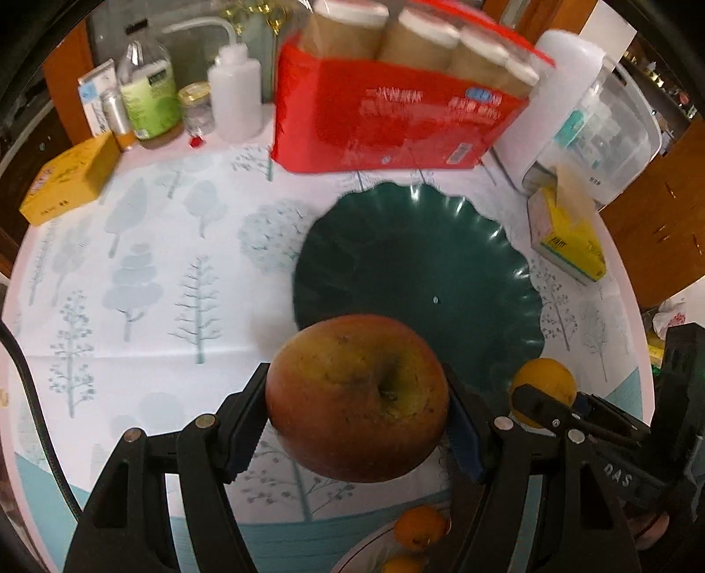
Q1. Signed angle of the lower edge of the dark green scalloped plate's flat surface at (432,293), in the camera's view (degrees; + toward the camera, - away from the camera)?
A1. 24

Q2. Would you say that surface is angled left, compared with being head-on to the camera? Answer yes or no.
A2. No.

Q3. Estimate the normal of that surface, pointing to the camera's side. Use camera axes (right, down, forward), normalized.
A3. x=0.17, y=-0.39, z=-0.90

